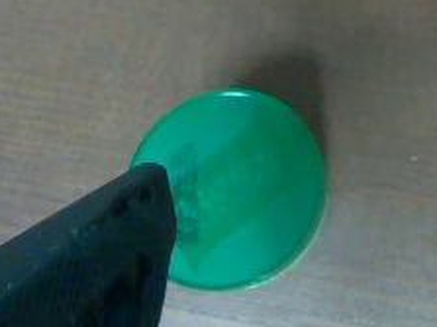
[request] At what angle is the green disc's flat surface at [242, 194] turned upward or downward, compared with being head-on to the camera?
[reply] 7° upward
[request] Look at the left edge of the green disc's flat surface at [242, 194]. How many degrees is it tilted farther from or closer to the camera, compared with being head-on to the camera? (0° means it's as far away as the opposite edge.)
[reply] 0°
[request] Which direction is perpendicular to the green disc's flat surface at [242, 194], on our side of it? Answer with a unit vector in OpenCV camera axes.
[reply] [-0.02, -0.16, -0.99]
